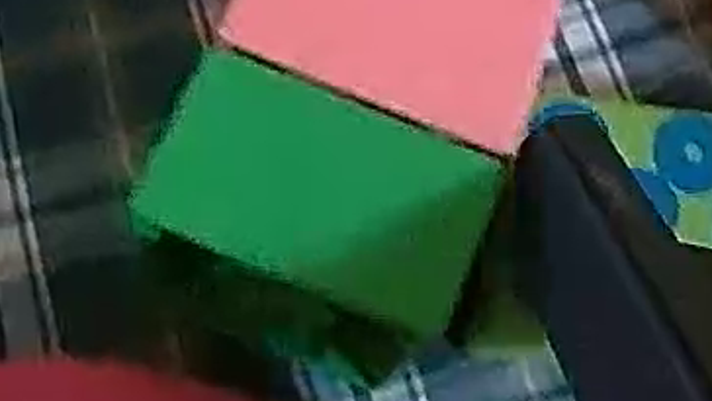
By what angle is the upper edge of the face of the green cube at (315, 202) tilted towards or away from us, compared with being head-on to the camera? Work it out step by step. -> Normal (right, down, forward): [0.16, -0.29, -0.94]
Result: Away by 17 degrees.
